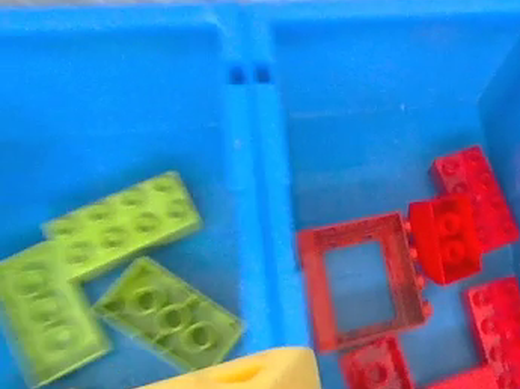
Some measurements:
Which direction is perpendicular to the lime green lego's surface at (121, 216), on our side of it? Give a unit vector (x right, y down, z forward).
(-0.07, -0.26, -0.96)
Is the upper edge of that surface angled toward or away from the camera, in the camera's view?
Away.
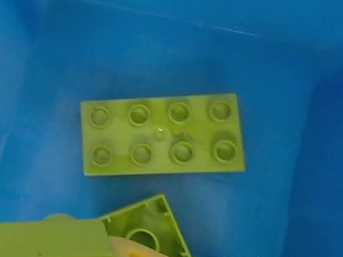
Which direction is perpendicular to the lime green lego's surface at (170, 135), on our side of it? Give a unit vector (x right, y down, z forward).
(0.15, -0.15, -0.98)
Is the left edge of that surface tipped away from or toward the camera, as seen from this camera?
Toward.
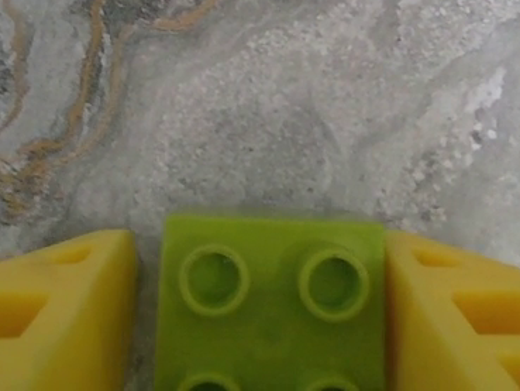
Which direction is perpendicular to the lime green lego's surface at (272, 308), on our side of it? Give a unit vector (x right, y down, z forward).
(-0.01, 0.05, -1.00)
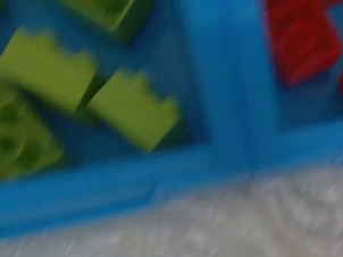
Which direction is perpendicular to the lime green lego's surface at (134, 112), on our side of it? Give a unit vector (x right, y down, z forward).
(-0.17, -0.30, -0.94)
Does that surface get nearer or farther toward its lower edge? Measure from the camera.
Nearer.
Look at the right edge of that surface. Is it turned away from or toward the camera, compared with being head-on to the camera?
Toward.
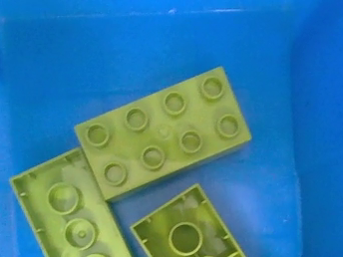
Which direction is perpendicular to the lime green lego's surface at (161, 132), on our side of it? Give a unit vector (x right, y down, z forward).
(0.02, -0.25, -0.97)
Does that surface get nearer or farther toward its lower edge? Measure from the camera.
Nearer.
